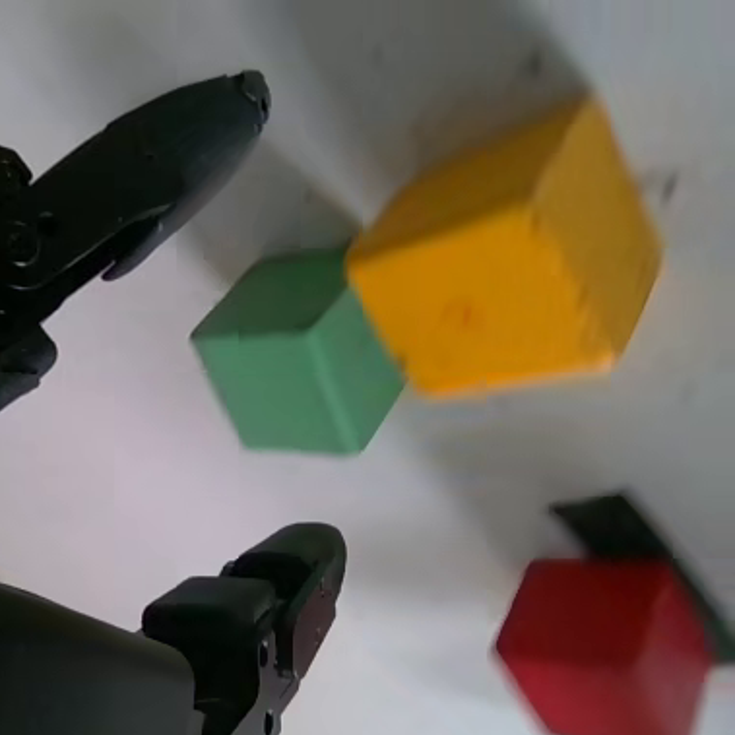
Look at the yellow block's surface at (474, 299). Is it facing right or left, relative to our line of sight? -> Left.
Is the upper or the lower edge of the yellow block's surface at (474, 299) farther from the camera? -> Lower.
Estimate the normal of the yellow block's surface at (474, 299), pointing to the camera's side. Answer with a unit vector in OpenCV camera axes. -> x=-0.41, y=0.58, z=-0.70
